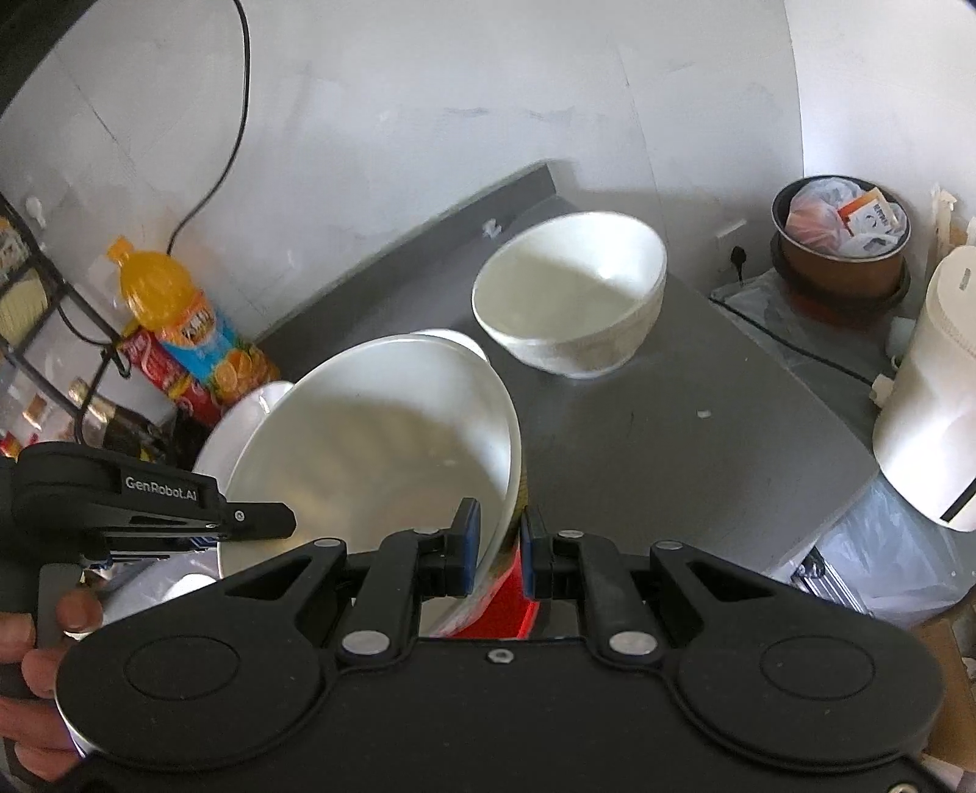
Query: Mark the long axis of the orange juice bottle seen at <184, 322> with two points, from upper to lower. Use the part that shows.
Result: <114, 242> and <260, 398>
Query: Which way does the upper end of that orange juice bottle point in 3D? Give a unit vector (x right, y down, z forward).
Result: x=-0.44, y=-0.63, z=-0.64
